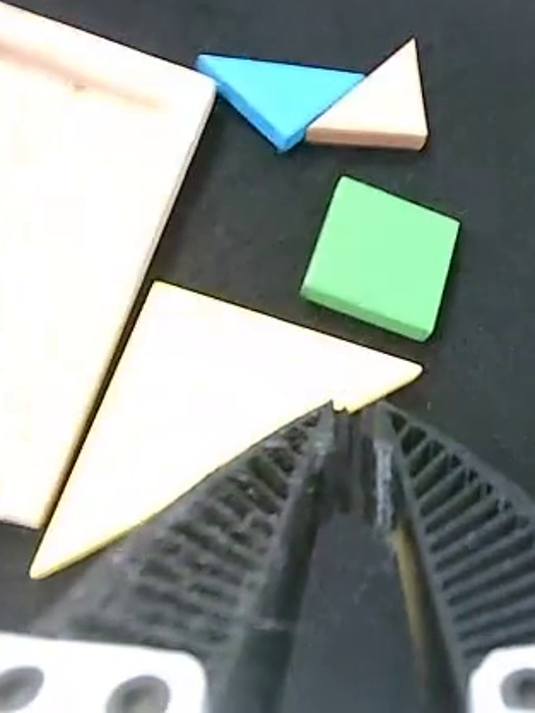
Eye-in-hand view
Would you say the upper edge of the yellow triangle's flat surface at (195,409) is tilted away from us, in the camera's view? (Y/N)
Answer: Y
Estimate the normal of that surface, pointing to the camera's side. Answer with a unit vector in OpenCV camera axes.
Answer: (0.09, -0.26, -0.96)
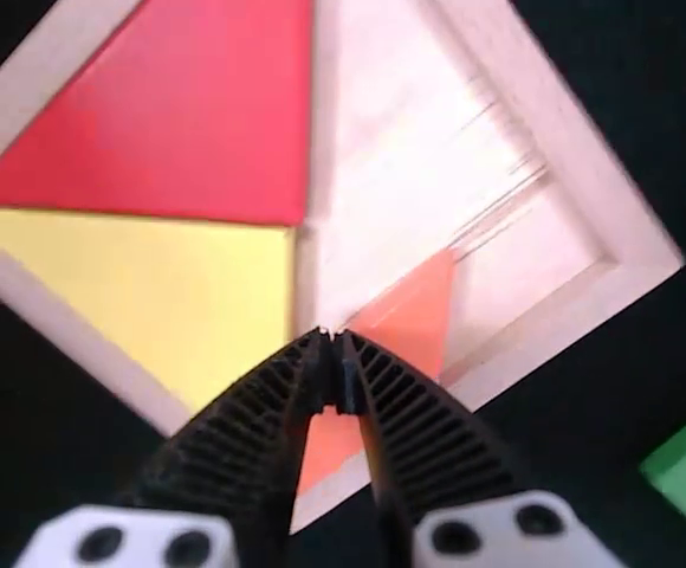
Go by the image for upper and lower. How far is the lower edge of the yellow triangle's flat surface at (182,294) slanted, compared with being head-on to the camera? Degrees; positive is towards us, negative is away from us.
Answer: -23
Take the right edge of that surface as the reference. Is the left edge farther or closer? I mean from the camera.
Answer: farther
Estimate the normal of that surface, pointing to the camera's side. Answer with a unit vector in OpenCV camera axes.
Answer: (-0.08, 0.35, -0.93)
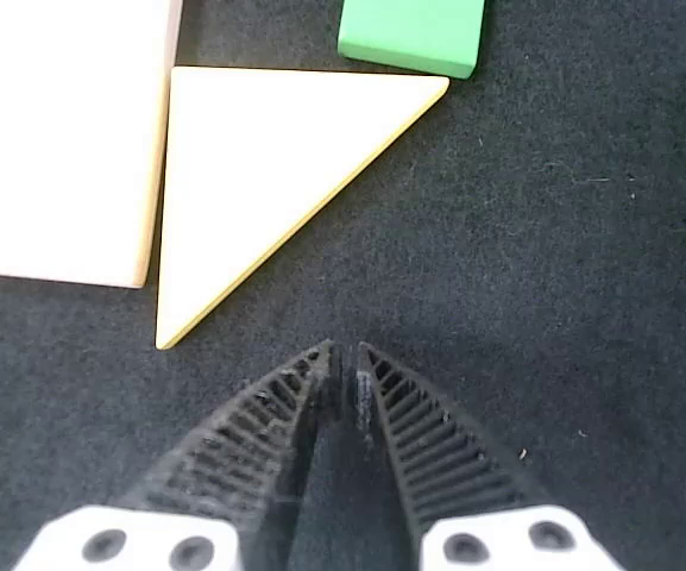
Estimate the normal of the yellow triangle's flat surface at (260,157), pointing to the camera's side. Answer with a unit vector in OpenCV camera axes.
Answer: (-0.02, -0.05, -1.00)
